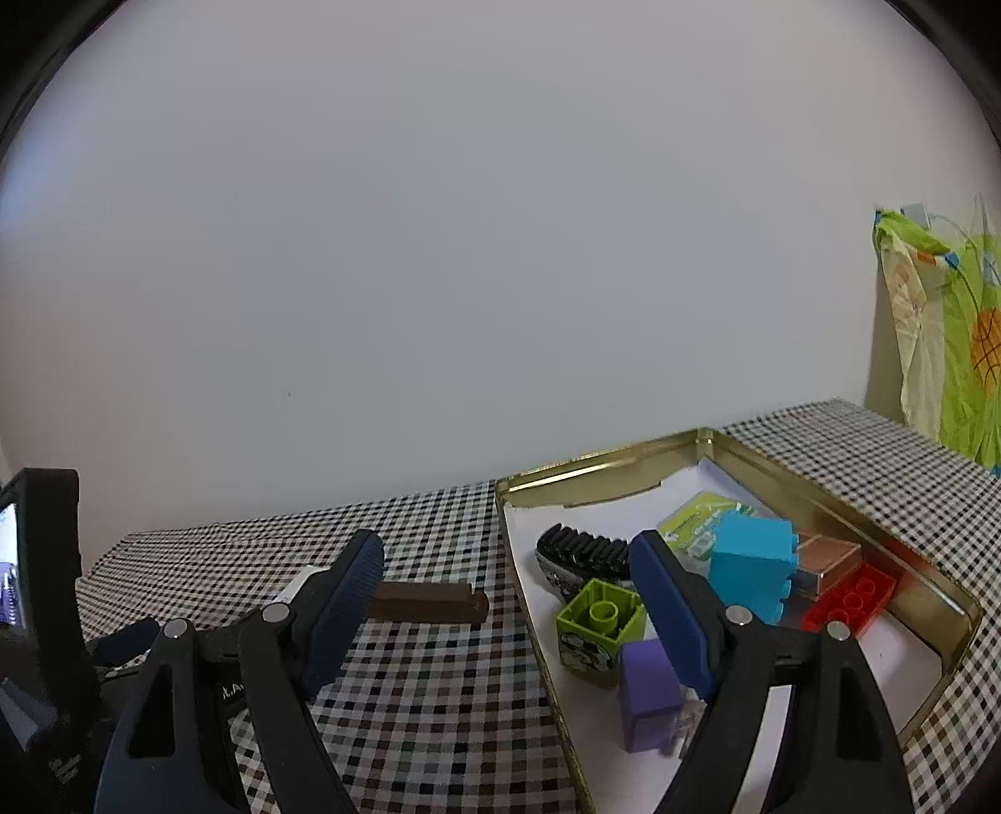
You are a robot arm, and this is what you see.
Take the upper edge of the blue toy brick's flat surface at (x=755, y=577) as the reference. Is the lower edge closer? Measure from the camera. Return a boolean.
false
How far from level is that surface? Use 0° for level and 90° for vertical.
84 degrees
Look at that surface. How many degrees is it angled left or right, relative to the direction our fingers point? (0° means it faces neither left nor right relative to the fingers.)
32 degrees left
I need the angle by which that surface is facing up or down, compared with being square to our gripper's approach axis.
5 degrees down
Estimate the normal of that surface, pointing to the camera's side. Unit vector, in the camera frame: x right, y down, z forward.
(-0.54, 0.25, -0.81)
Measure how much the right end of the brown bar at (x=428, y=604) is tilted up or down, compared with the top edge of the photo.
3 degrees down
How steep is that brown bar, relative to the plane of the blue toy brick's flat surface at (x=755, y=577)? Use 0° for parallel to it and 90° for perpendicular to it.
22 degrees
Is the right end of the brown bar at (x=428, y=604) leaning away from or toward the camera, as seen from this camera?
toward
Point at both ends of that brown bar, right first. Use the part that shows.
(x=488, y=605) and (x=368, y=599)
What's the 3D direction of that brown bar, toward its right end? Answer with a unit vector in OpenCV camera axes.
(0.97, -0.13, -0.22)
